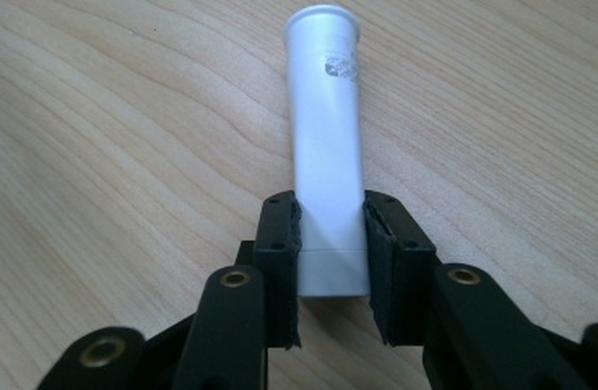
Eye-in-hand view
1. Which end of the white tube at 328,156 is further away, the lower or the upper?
upper
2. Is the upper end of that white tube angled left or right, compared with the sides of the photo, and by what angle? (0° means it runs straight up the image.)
left by 3°
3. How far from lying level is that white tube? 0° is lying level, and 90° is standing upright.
5°
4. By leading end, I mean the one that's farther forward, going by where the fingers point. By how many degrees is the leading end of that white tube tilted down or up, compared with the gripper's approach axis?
up by 59°
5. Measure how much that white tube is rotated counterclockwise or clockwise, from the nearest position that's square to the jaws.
counterclockwise by 2°
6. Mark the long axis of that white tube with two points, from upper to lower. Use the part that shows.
321,5 and 335,295
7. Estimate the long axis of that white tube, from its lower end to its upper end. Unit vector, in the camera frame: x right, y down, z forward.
x=-0.02, y=-0.97, z=0.23
